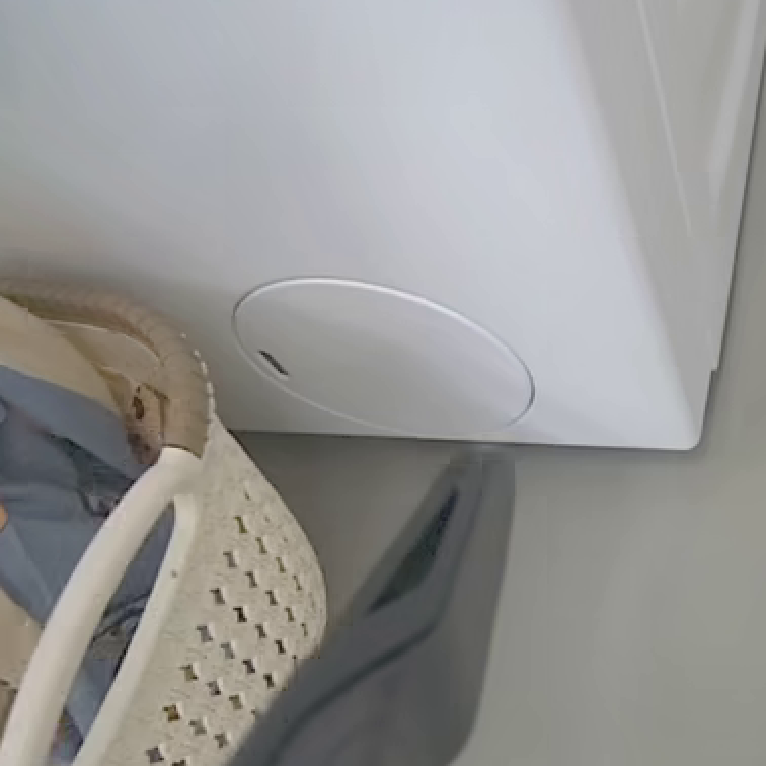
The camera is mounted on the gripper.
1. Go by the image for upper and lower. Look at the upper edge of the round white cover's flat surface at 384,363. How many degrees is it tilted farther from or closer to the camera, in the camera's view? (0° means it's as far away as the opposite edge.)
closer by 62 degrees
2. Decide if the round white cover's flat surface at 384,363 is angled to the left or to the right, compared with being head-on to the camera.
left
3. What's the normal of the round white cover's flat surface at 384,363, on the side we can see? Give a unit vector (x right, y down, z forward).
x=-0.27, y=0.86, z=-0.44
